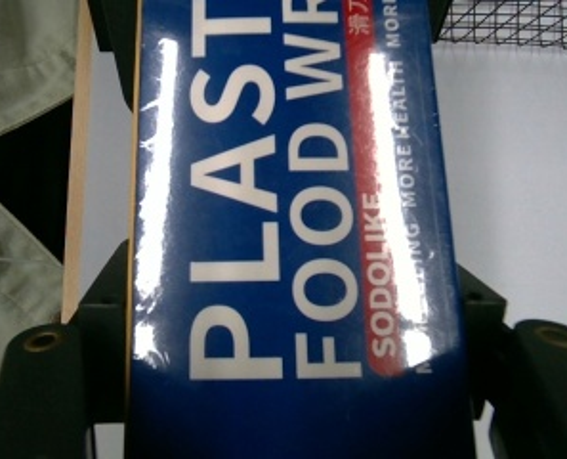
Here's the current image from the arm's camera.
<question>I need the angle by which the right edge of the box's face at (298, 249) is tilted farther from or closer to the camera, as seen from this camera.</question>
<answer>7 degrees farther from the camera</answer>
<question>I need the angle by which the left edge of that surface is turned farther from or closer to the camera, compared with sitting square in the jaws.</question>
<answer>2 degrees farther from the camera</answer>
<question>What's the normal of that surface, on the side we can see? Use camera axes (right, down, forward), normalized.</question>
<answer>x=0.08, y=-0.18, z=-0.98</answer>
